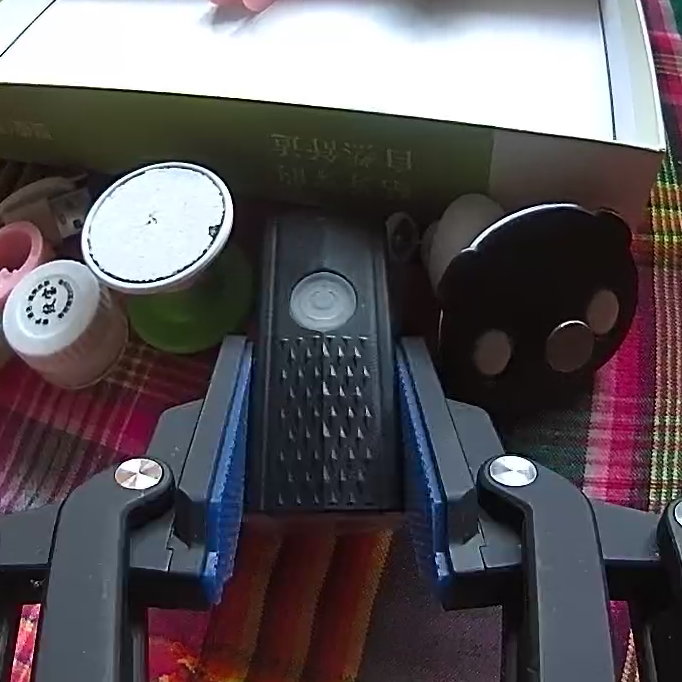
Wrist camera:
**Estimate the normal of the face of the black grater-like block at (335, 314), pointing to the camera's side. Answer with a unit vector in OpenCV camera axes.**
(-0.03, -0.50, -0.86)

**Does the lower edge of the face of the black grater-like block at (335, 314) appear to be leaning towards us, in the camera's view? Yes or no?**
yes

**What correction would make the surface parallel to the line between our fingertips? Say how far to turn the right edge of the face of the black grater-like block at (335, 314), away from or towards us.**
turn it 4 deg away from us

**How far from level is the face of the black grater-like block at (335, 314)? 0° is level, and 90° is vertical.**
5 deg

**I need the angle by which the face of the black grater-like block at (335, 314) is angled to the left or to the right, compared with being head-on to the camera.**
3 deg to the left

